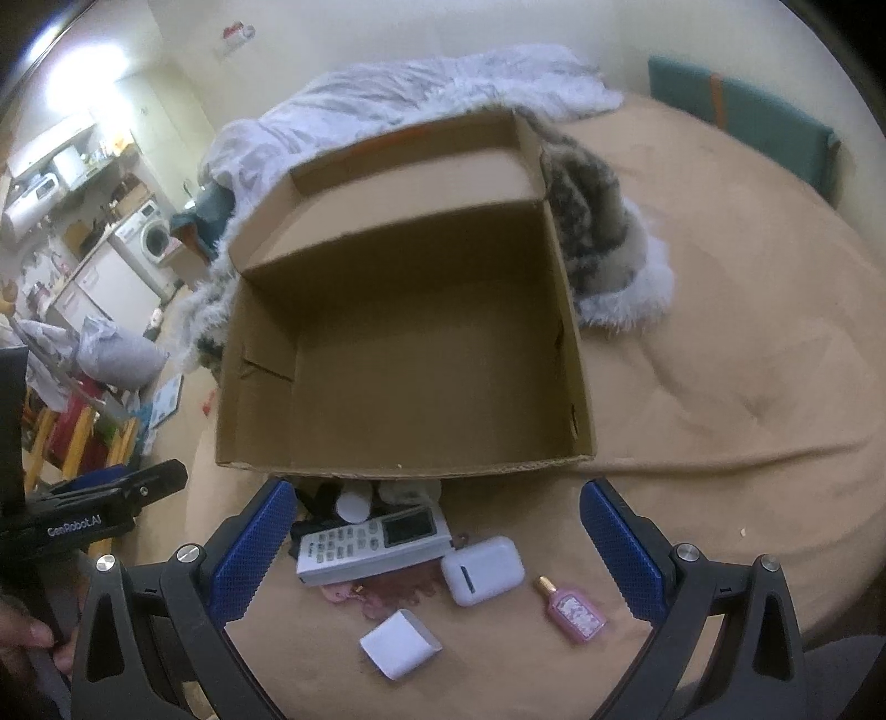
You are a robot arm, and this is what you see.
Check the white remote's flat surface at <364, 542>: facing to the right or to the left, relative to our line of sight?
left
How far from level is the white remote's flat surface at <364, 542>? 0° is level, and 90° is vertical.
33°
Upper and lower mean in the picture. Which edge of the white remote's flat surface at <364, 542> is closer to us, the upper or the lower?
lower
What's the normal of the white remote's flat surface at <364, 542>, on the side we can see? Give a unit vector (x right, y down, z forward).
(-0.21, -0.93, -0.29)
